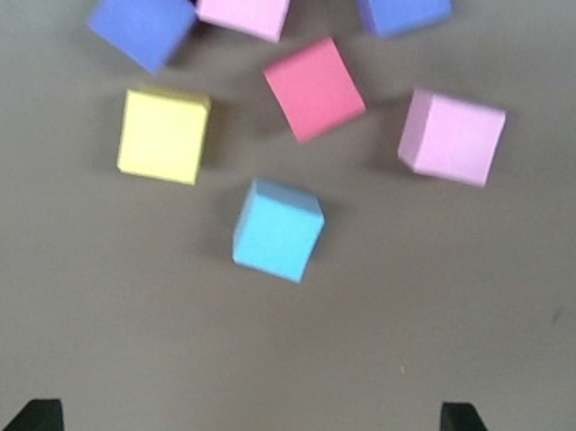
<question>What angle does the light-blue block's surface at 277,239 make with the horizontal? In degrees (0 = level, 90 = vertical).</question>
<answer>1 deg.</answer>
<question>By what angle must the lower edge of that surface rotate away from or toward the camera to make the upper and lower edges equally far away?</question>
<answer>Turn it 18 deg toward the camera.</answer>
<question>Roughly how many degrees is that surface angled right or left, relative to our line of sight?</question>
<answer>3 deg right.</answer>
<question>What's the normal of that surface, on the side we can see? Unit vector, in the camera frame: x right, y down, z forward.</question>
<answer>[0.06, 0.28, -0.96]</answer>
